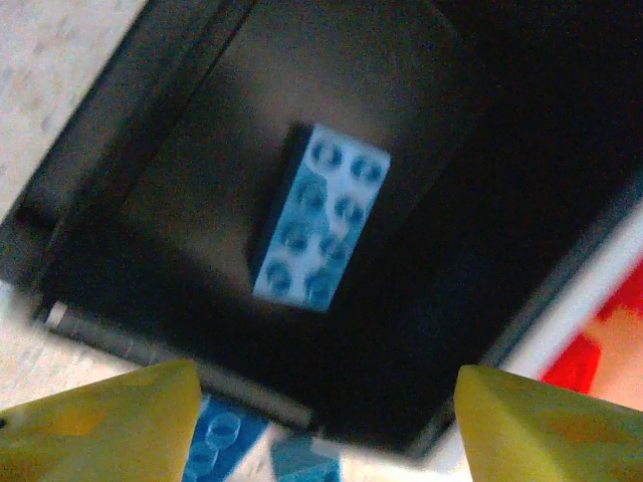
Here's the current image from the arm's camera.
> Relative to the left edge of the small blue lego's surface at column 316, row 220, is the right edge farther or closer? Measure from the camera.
Farther
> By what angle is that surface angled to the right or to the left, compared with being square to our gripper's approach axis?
Right by 12 degrees
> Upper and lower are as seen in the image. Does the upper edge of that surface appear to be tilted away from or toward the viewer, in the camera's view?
Toward
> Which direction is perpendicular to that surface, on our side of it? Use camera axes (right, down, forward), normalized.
[0.19, 0.29, -0.94]
